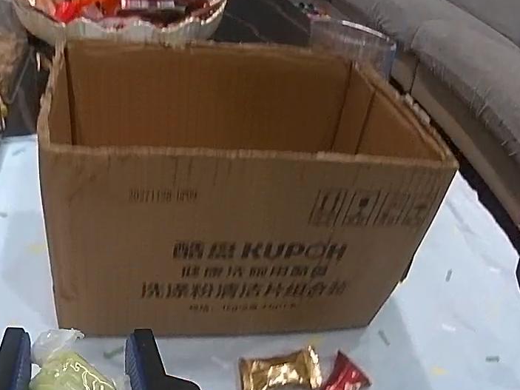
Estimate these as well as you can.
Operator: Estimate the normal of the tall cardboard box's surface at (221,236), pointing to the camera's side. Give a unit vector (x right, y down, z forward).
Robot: [0.23, 0.64, -0.74]
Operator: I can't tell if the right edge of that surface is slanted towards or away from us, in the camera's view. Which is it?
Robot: Away from us.
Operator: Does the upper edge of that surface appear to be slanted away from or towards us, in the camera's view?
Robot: Towards us.
